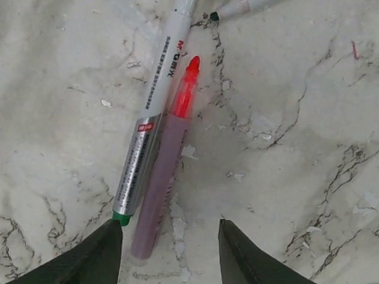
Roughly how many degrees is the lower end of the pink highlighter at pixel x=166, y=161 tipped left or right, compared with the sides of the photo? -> 16° left
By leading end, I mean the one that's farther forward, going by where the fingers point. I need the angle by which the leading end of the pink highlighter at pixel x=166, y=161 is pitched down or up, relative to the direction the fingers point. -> 58° up
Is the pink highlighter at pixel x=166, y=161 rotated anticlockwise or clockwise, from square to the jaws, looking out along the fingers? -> Clockwise
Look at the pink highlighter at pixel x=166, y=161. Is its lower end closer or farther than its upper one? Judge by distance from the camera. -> Farther
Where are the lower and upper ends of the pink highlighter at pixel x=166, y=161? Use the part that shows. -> x=138, y=264 and x=196, y=56
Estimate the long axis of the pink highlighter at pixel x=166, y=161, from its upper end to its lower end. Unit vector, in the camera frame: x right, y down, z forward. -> [-0.28, 0.94, 0.19]
